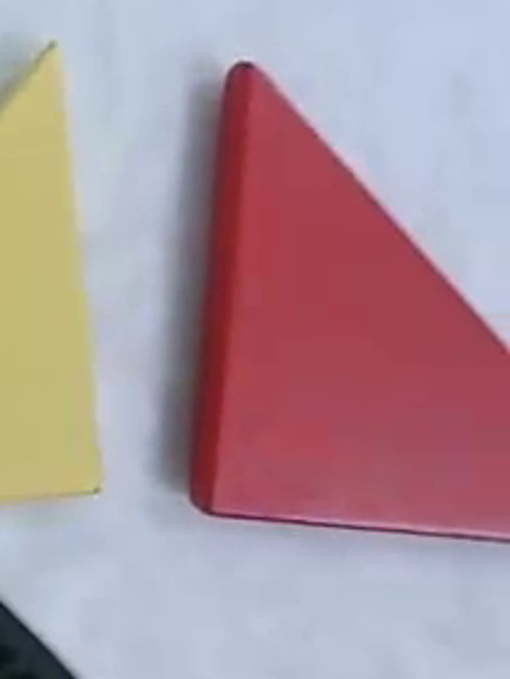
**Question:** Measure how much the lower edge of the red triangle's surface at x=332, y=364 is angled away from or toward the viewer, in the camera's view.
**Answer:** 6° away.

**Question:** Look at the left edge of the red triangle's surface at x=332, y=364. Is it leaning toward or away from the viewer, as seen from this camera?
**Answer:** Toward.

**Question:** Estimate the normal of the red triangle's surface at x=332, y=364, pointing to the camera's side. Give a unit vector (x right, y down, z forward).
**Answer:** (0.33, 0.07, -0.94)

